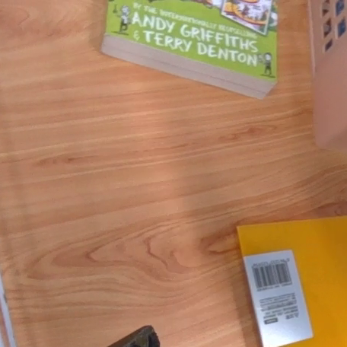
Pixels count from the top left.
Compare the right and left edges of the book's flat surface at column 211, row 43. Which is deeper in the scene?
right
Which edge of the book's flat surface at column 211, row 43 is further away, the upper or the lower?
upper
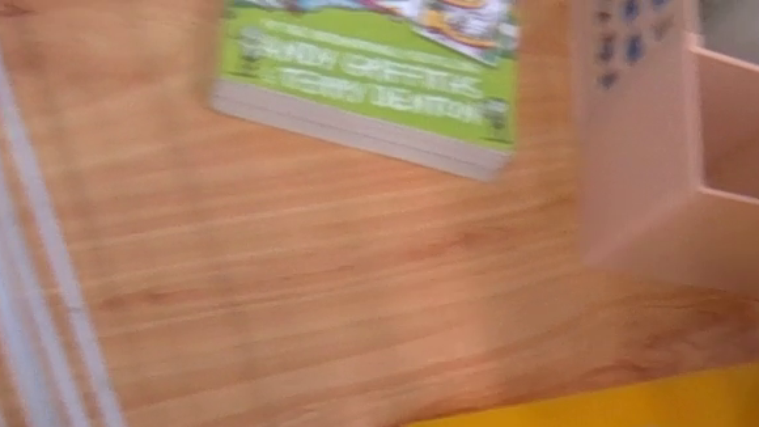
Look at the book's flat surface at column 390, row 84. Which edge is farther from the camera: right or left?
right
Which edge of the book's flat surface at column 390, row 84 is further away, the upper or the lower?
upper
